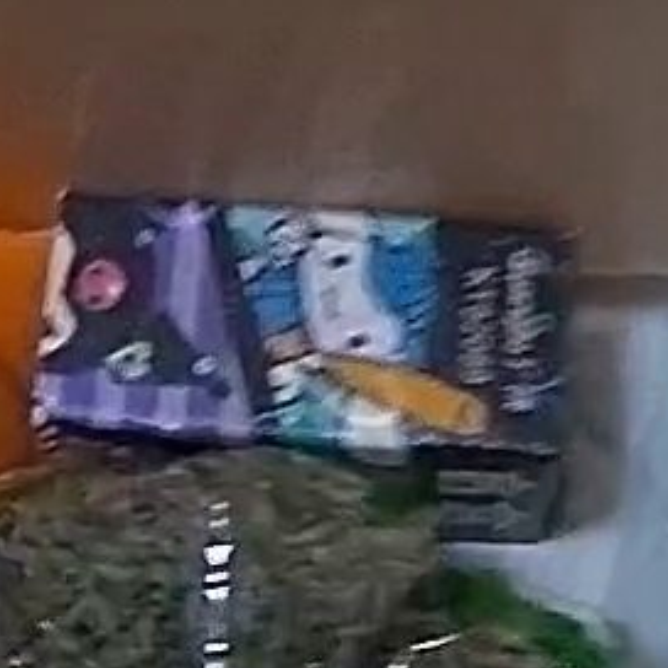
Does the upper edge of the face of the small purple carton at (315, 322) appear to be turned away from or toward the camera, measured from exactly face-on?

Away.

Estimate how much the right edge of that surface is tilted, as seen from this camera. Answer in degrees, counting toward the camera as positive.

1

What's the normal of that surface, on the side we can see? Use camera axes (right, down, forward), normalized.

x=0.00, y=-0.34, z=-0.94

